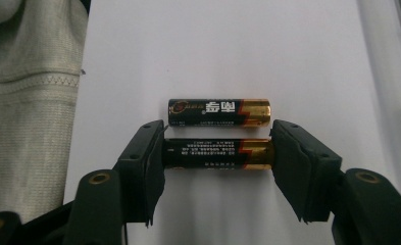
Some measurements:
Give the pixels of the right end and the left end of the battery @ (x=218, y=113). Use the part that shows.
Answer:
(x=270, y=113) and (x=168, y=113)
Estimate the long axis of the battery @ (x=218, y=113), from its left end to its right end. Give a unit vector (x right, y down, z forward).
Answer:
x=1.00, y=-0.01, z=0.06
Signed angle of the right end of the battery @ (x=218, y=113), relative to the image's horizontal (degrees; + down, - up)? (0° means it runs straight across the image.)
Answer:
0
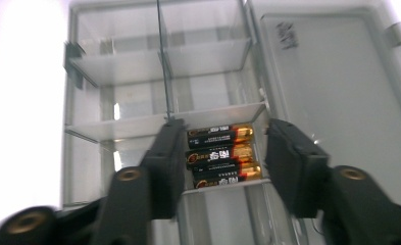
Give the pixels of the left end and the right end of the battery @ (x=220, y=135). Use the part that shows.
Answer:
(x=187, y=140) and (x=252, y=131)
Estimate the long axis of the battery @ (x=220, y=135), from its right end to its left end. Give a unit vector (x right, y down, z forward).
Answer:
x=-0.99, y=0.13, z=-0.03
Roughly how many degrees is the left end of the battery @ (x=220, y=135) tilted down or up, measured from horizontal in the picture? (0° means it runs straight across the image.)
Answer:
8 degrees down
